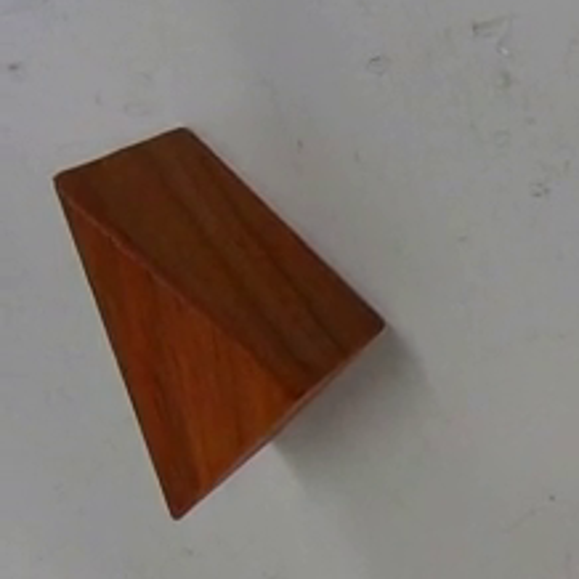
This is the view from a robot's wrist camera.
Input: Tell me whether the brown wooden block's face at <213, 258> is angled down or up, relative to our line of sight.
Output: Up.
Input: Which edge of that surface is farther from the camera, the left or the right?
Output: The right edge.
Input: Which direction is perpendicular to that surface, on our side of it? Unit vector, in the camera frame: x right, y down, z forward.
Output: x=0.50, y=-0.56, z=-0.66
